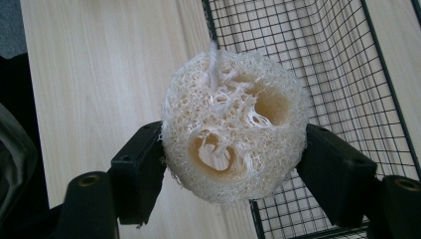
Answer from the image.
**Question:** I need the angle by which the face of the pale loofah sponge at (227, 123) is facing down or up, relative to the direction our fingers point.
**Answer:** Up by 13 deg.

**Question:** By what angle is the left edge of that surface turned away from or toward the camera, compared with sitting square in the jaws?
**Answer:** Toward the camera by 3 deg.

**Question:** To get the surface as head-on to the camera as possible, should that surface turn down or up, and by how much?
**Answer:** Turn it up by 7 deg.

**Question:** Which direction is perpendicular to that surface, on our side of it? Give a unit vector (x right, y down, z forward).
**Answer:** x=0.06, y=0.09, z=-0.99

